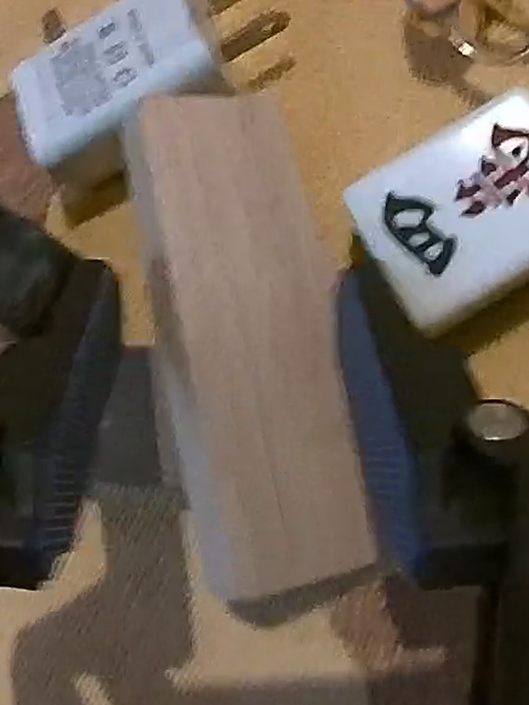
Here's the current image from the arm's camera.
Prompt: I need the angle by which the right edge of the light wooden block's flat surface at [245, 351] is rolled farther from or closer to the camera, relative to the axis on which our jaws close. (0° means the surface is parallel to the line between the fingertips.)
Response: 14 degrees farther

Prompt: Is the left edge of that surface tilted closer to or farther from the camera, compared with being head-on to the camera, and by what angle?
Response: 15 degrees closer

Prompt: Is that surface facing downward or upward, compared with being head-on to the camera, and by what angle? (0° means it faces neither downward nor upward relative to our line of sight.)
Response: 11 degrees up

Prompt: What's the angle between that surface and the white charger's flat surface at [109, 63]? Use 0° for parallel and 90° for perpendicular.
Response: 35 degrees

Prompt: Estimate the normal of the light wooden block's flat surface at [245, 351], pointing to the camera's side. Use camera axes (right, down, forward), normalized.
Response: [0.28, -0.19, -0.94]

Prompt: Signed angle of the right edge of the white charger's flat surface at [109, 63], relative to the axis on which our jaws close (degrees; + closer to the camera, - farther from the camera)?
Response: 21

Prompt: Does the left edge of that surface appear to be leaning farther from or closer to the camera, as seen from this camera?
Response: Farther

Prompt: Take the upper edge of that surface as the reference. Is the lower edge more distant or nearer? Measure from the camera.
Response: Nearer

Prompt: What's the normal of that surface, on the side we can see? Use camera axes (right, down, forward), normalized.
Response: [-0.32, -0.10, -0.94]

